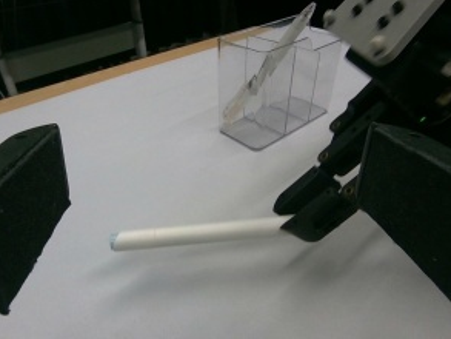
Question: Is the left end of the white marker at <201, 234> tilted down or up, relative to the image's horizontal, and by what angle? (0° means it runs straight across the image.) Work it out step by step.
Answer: Ends: left <110, 242>; right <293, 224>
Result: 6 degrees down.

